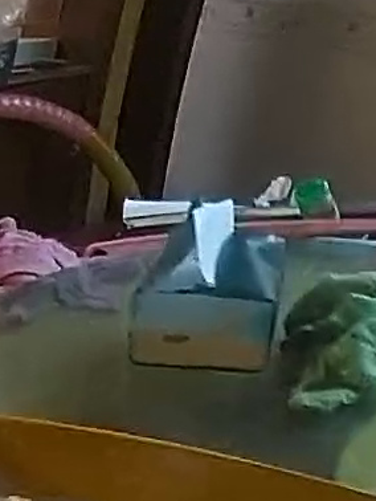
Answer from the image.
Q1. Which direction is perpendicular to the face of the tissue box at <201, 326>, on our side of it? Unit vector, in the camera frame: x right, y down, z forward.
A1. x=-0.10, y=0.24, z=-0.96

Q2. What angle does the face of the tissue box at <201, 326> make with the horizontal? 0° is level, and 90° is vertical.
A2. 84 deg

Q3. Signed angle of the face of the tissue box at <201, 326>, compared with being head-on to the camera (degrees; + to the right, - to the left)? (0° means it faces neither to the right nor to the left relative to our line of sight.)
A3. -5

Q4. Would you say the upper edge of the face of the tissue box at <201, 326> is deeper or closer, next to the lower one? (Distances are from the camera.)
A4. closer

